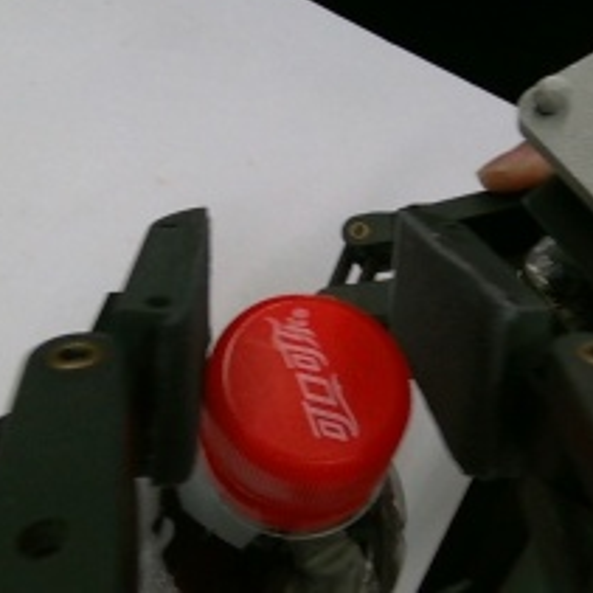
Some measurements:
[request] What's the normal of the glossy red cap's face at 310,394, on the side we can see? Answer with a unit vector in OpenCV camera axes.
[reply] (0.15, -0.63, -0.76)
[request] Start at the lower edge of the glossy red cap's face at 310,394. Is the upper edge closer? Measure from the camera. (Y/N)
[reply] N
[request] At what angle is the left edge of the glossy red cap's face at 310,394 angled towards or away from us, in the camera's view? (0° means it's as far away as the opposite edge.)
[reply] Towards by 11°
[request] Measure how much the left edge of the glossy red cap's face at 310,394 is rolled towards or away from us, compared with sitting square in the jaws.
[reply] Towards by 6°
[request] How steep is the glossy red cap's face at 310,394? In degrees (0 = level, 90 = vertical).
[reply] 8°
